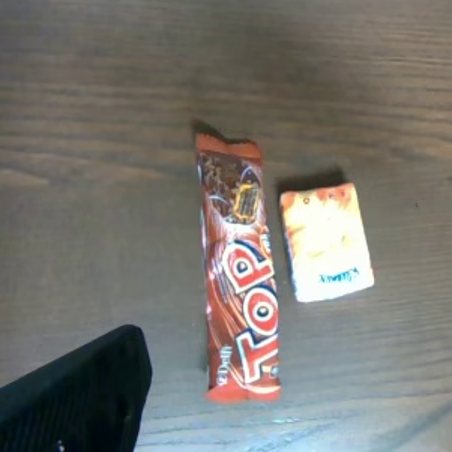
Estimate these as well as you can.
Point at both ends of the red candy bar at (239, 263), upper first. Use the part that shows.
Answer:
(231, 131) and (249, 403)
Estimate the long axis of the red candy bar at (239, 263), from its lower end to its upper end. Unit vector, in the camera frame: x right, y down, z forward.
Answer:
[-0.07, -0.99, 0.16]
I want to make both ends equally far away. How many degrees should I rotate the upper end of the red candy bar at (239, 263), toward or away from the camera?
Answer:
Turn it 5° toward the camera
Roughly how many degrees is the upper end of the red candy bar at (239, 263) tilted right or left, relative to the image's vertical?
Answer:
4° left
